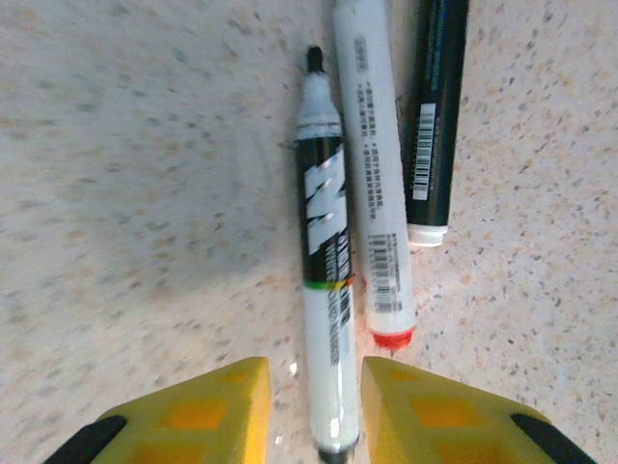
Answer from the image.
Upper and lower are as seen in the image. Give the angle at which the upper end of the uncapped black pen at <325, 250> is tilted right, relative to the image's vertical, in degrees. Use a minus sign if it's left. -3
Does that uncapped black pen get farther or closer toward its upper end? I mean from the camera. closer
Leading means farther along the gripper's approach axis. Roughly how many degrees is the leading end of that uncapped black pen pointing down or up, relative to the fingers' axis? 73° up
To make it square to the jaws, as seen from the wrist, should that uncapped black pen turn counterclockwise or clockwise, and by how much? turn it 3° clockwise
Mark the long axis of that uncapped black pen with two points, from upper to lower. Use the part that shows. <313, 45> and <337, 463>
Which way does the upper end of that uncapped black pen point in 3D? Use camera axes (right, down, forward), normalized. (-0.06, -0.99, -0.15)
